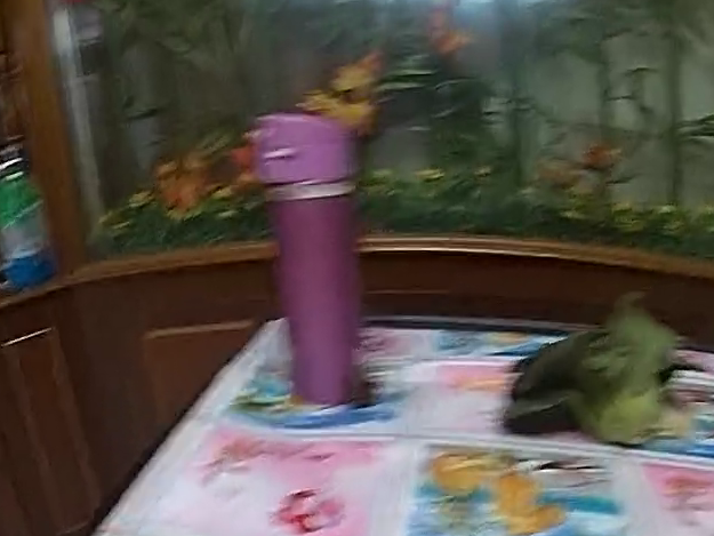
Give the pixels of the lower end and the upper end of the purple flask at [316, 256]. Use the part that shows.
[329, 406] and [303, 109]
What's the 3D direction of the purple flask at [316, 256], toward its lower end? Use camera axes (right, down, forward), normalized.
(0.05, 0.98, 0.21)
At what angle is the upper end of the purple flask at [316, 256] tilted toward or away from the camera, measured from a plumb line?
toward by 1°
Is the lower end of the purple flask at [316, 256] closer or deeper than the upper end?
deeper
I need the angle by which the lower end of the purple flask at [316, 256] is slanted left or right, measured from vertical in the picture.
right by 5°
